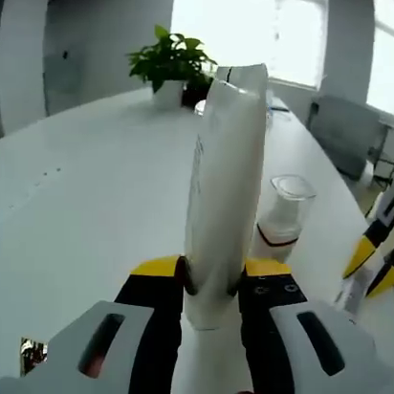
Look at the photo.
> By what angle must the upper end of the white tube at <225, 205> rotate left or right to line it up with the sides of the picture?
Turn it left by 9 deg.
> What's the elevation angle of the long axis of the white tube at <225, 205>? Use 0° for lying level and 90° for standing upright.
78 deg.
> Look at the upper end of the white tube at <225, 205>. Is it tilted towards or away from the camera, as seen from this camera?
Towards the camera.
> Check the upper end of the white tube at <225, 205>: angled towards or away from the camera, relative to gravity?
Away from the camera.
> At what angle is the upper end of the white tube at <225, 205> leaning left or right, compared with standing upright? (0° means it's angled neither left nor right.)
Left by 1 deg.
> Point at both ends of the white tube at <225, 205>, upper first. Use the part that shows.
<240, 79> and <202, 329>
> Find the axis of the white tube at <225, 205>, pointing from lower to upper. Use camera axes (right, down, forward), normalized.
(0.08, -0.90, -0.42)
